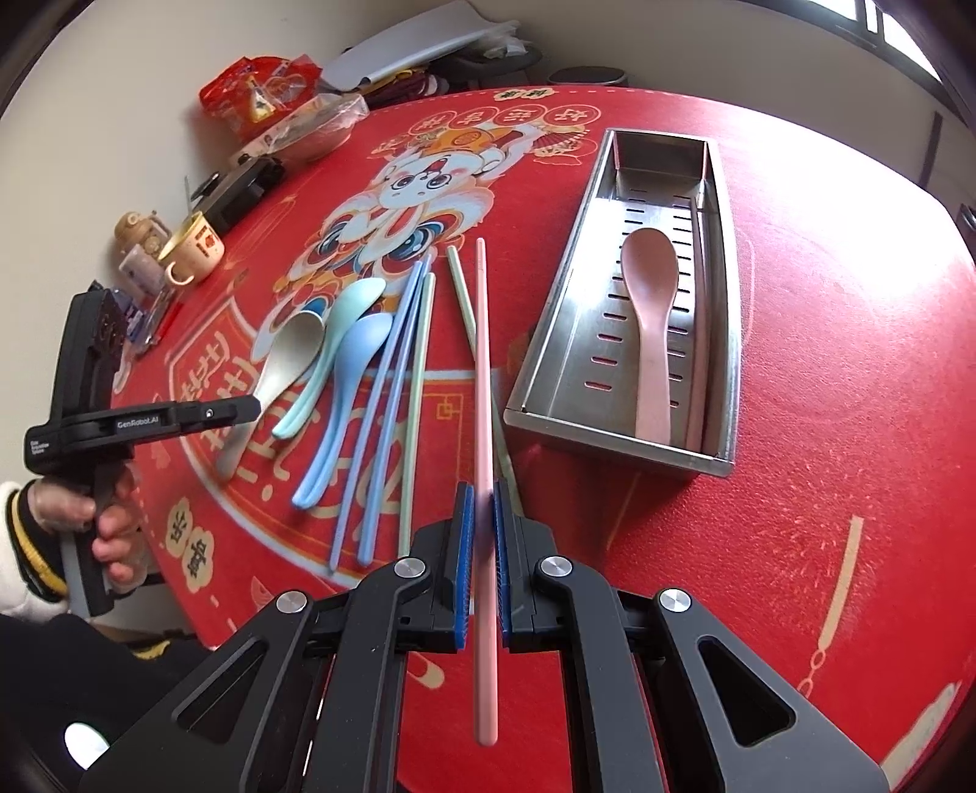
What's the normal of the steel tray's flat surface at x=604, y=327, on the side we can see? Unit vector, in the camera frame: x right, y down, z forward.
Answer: [-0.26, -0.46, -0.85]
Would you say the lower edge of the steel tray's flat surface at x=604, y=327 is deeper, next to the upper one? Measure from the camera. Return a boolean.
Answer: false
